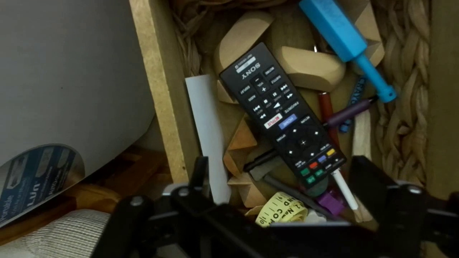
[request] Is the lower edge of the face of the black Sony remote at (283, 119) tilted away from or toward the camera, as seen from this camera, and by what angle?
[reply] Away from the camera by 12°.
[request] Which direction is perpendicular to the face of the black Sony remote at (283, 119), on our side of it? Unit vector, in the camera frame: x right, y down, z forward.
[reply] [-0.05, 0.24, -0.97]
